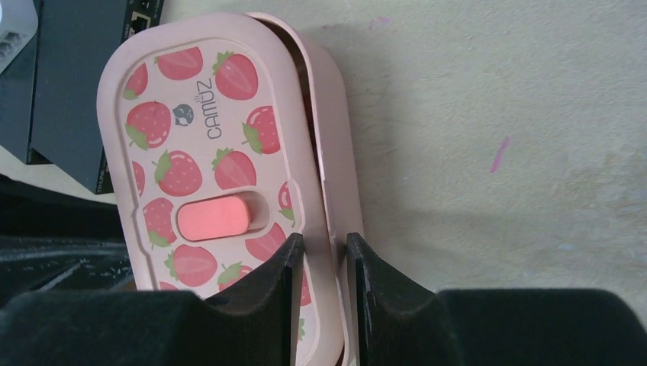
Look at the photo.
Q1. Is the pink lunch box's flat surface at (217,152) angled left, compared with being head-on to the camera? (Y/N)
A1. Y

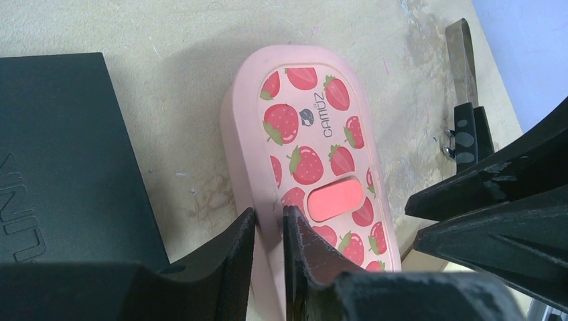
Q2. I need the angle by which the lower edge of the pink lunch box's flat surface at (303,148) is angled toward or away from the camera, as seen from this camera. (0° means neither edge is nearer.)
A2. 10° toward the camera

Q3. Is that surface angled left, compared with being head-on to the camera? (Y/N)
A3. N

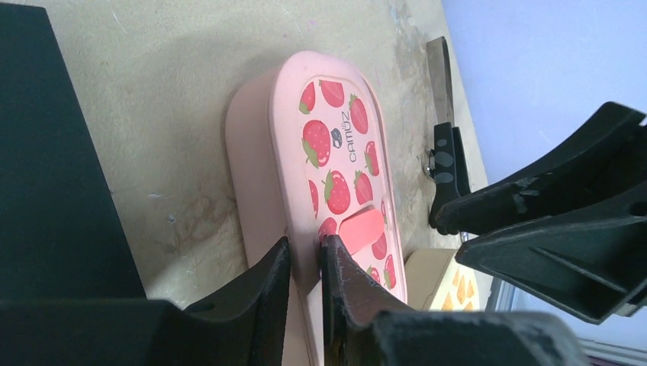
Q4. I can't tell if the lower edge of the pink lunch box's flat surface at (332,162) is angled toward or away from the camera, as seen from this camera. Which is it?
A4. Toward the camera

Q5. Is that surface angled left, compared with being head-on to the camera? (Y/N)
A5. N

